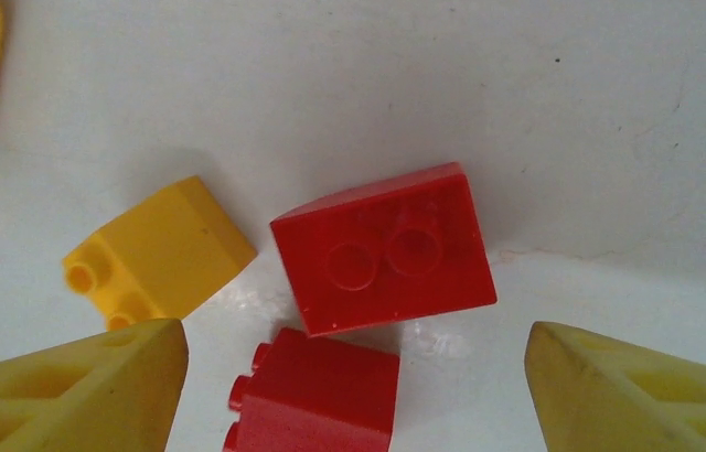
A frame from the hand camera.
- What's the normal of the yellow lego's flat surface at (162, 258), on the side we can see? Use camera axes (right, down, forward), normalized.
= x=0.41, y=-0.21, z=-0.89
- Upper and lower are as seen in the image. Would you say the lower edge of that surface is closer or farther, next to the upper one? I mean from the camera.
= closer
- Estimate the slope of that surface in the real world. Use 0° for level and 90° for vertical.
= 45°
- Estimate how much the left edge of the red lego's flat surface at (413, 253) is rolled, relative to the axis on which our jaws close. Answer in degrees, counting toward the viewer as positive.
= -16
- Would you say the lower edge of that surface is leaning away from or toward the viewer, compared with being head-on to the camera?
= away
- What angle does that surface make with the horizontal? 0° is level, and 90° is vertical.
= 7°
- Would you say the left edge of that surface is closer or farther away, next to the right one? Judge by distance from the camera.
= farther away
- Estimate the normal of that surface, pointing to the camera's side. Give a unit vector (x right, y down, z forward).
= x=-0.29, y=0.29, z=-0.91
